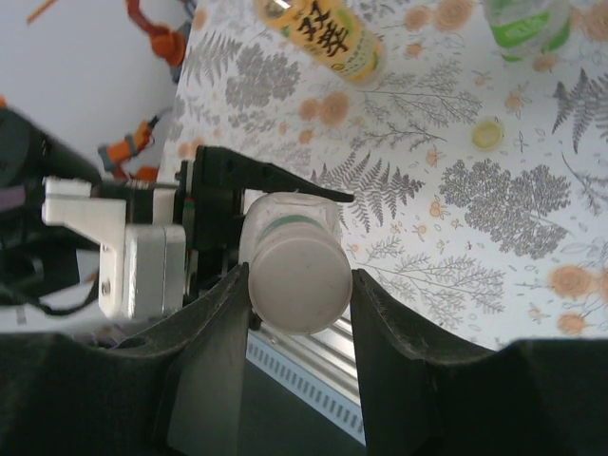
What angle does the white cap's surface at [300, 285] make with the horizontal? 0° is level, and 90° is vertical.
42°
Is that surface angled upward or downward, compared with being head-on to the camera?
Down
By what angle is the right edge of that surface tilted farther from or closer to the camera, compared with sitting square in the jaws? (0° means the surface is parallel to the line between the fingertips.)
Farther by 4°
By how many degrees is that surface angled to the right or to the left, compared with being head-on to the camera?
Right by 3°
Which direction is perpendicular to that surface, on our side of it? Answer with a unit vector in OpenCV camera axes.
[0.06, 0.22, -0.97]
